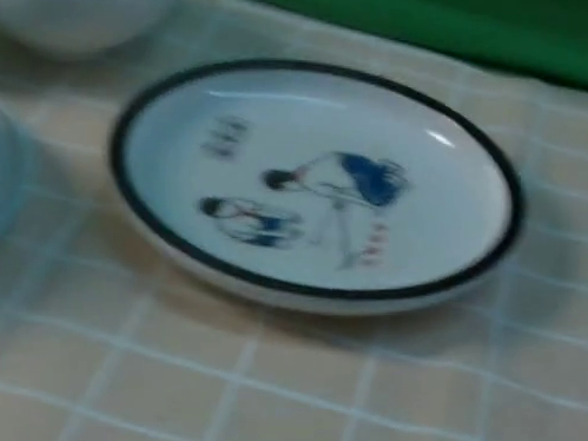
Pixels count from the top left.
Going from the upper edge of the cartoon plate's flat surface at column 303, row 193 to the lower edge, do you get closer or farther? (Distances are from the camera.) Closer.
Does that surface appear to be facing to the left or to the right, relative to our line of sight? Right.
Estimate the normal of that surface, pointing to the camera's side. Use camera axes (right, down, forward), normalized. [0.17, -0.79, -0.59]
